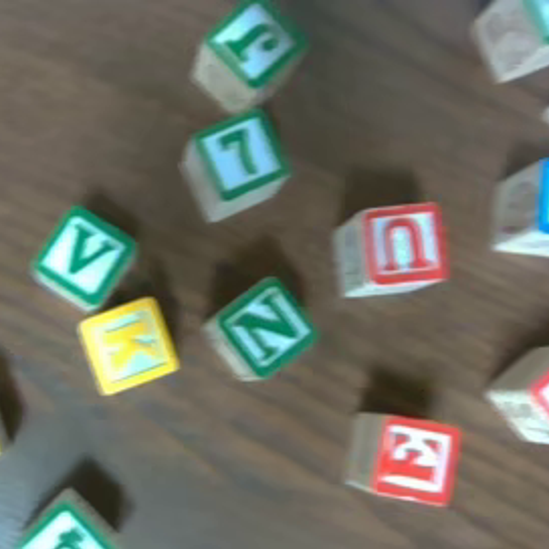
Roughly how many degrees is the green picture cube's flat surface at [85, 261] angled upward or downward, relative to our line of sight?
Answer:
12 degrees up
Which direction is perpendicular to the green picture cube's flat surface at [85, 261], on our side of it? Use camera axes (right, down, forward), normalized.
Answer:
(0.24, -0.18, -0.95)
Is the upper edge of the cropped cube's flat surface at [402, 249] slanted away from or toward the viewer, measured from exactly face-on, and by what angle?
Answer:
12 degrees away
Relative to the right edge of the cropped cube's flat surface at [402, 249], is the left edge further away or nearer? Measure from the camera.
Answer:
Nearer
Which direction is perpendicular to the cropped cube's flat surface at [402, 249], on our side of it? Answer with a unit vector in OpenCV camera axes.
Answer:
(0.23, -0.16, -0.96)
